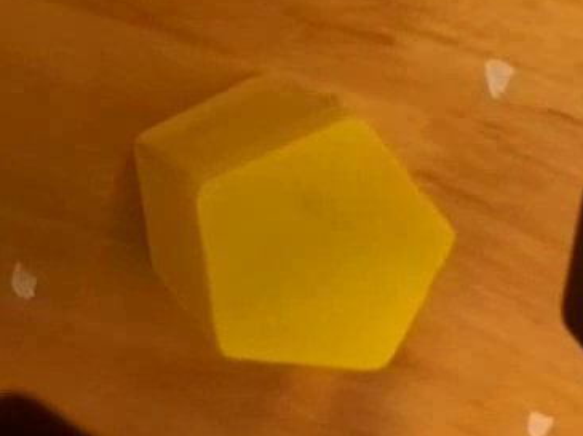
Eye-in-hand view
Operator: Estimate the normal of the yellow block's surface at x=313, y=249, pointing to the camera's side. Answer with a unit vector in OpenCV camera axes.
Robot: [0.34, 0.25, -0.91]
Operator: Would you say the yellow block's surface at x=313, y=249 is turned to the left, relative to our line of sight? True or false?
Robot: False.
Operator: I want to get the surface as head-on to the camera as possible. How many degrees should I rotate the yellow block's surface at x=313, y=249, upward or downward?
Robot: Turn it 17 degrees up.
